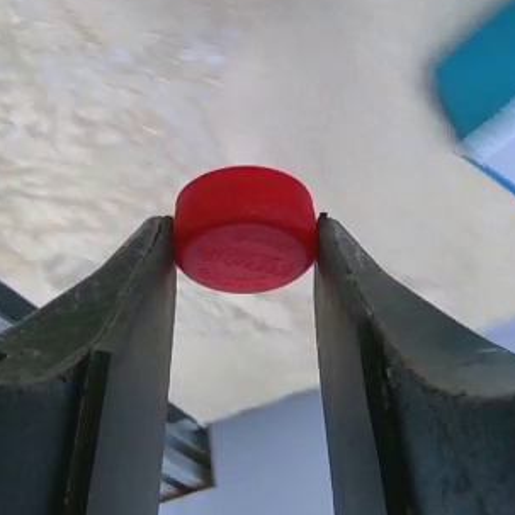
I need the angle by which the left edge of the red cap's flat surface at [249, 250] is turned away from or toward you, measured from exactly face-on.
toward me by 3°
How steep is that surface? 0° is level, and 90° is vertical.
6°
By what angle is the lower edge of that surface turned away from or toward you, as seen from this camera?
away from me by 53°
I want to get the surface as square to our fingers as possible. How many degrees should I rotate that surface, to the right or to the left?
turn it to the left by 2°
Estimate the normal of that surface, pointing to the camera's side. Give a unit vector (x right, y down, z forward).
[0.03, 0.80, -0.60]
